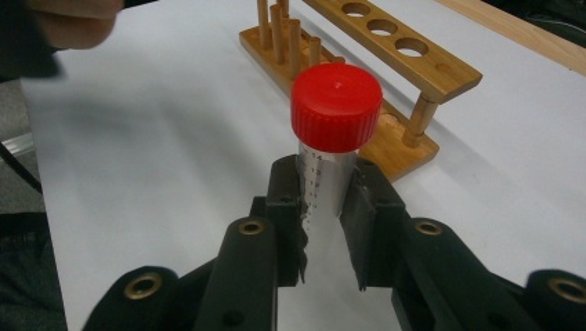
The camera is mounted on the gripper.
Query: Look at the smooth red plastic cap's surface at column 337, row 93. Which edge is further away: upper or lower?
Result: upper
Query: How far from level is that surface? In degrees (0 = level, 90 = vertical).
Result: 4°
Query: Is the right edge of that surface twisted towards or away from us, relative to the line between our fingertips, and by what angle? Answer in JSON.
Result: {"direction": "towards", "degrees": 1}
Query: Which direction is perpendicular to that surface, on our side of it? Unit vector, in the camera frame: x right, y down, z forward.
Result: x=0.00, y=-0.53, z=-0.85
